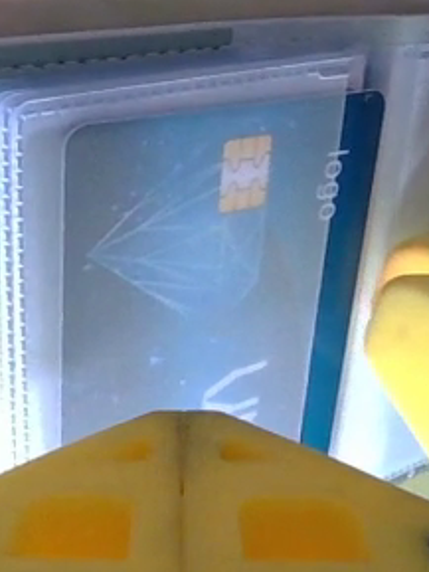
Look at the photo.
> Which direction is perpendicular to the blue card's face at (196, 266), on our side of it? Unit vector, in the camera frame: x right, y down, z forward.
[0.54, 0.45, -0.72]
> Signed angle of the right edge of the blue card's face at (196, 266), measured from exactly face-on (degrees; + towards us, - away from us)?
-35
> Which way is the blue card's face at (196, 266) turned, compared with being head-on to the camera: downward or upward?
downward
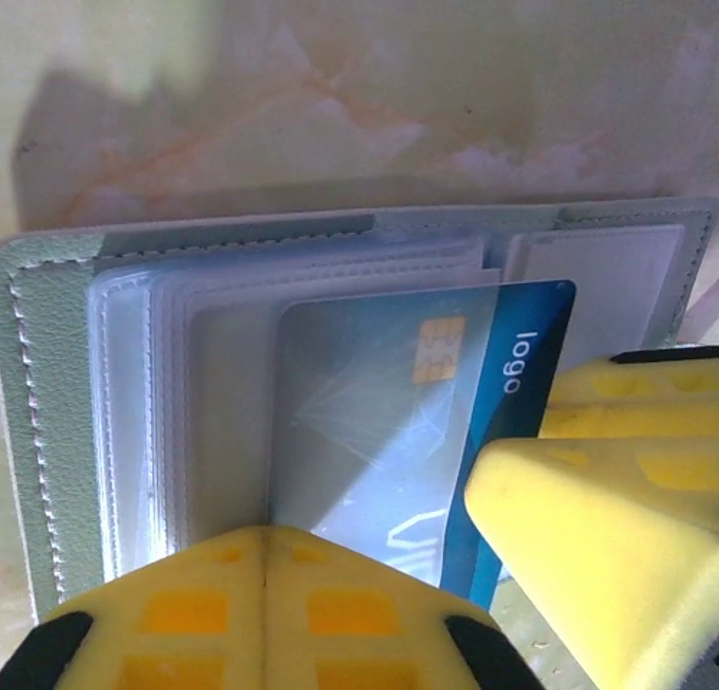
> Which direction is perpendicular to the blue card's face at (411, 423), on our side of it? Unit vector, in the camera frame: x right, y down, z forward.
[0.44, 0.42, -0.79]
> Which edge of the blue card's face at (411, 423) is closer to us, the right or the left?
the left edge
